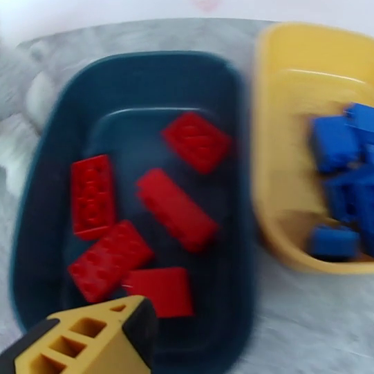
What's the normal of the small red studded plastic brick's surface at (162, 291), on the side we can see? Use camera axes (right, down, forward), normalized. (-0.11, -0.41, -0.91)
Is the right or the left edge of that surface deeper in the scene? The left edge.
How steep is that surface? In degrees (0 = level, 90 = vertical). 0 degrees.
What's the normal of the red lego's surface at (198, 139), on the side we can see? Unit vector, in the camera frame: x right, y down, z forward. (-0.11, -0.30, -0.95)
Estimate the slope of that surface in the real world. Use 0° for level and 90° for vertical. 7 degrees.
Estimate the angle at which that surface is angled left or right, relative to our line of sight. 4 degrees left.
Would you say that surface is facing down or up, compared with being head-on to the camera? Up.
